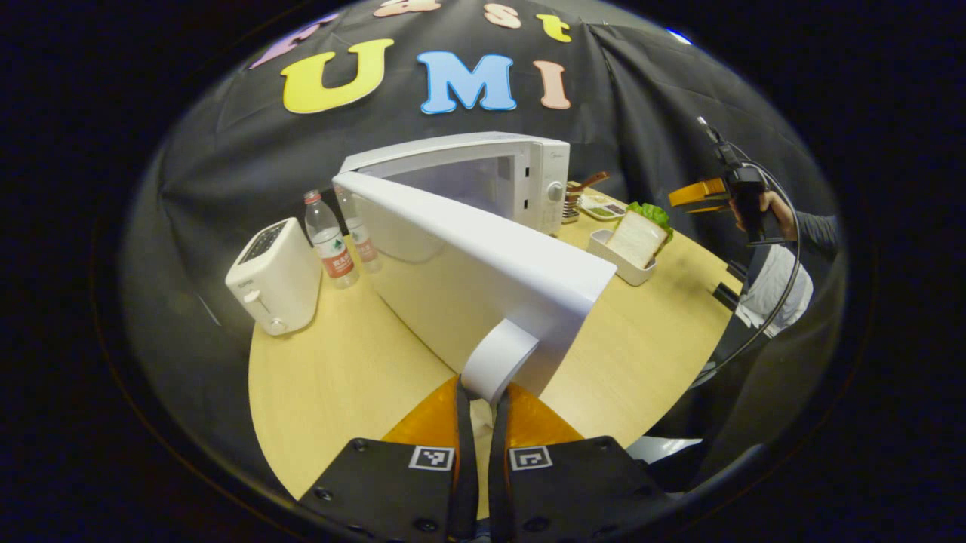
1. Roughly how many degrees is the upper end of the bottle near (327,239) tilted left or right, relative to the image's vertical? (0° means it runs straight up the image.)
23° left
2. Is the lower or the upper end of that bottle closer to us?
Upper
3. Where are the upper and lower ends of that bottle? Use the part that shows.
(309,191) and (350,285)
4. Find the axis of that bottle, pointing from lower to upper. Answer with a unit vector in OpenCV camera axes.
[-0.13, -0.84, -0.53]
